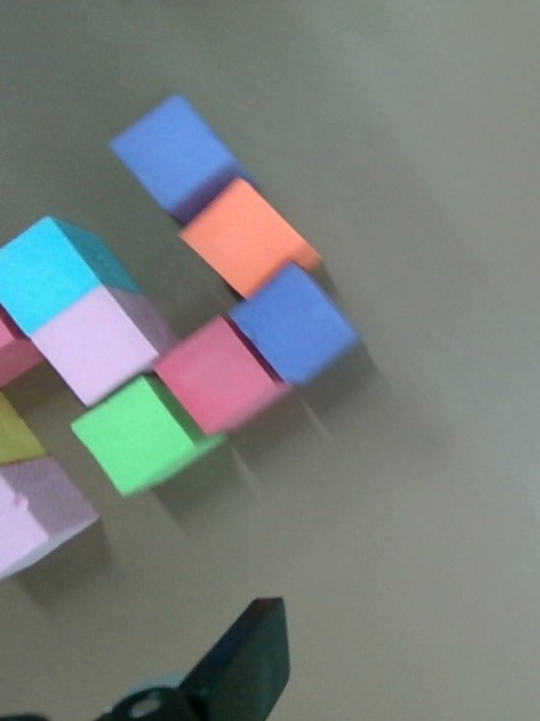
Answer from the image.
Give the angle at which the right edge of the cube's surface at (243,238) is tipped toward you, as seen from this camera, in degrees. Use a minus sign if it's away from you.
19
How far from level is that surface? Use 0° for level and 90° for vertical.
0 degrees
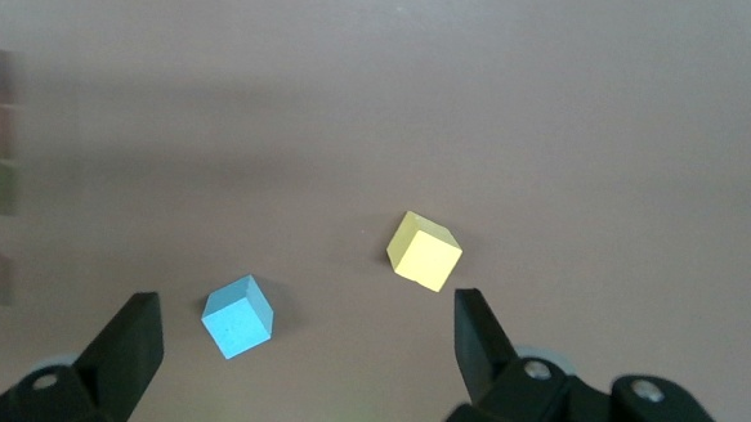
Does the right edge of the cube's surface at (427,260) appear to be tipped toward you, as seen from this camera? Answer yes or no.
no
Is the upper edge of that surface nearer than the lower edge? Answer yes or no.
yes
